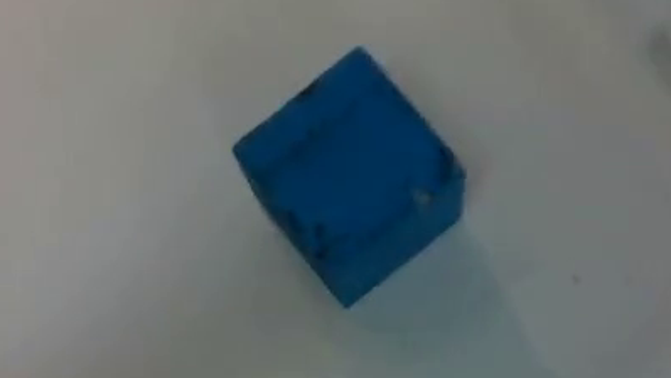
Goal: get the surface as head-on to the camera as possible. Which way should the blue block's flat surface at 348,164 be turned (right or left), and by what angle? Turn it 7° right.
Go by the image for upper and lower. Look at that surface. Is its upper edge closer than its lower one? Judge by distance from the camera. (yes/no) No.
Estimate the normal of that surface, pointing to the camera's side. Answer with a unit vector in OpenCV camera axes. (-0.13, -0.30, -0.94)
